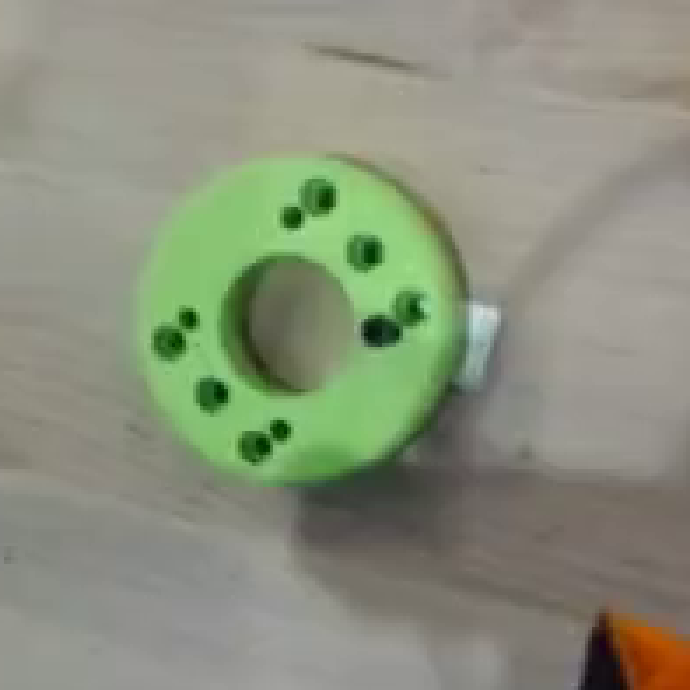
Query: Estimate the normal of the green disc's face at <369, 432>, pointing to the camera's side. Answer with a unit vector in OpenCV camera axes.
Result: (-0.24, 0.02, -0.97)
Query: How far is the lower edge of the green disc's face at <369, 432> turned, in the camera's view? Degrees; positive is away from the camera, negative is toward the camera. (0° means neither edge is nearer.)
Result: 5
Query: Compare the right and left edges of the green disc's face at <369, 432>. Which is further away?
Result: left
